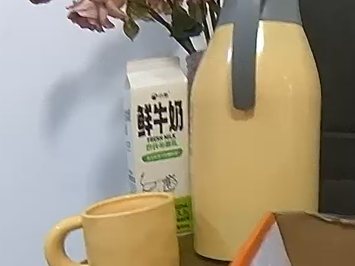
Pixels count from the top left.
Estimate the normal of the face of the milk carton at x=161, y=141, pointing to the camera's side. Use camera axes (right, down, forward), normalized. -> (0.15, 0.00, -0.99)
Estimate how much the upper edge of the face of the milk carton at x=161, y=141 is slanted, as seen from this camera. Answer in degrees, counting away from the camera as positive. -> -1
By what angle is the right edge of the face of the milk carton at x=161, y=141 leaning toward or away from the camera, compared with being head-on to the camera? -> 7° away.
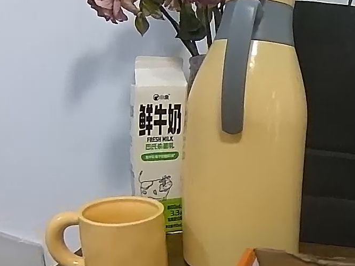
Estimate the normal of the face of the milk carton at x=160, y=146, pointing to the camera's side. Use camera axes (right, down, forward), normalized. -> (0.13, 0.09, -0.99)
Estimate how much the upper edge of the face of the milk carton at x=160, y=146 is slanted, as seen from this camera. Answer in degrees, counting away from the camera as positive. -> -7
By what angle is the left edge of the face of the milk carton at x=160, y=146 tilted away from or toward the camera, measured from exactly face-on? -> 5° toward.
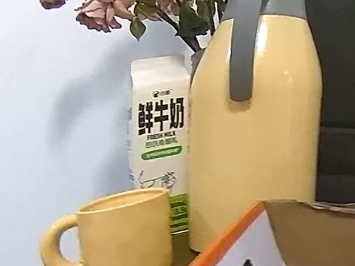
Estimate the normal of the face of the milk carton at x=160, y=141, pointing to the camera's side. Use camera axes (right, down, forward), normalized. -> (0.16, -0.02, -0.99)
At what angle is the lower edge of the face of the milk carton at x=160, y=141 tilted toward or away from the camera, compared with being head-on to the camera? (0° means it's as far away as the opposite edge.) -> 1° toward.
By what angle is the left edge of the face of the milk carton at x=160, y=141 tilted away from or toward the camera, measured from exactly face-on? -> 7° toward.
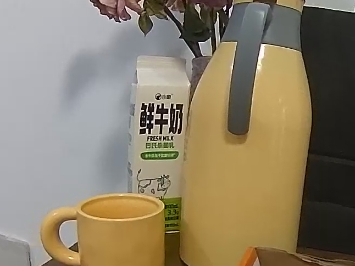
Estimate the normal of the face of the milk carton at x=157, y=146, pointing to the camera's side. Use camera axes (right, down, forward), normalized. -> (0.13, 0.10, -0.99)
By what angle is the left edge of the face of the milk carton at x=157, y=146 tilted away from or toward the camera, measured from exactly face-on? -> 5° toward.
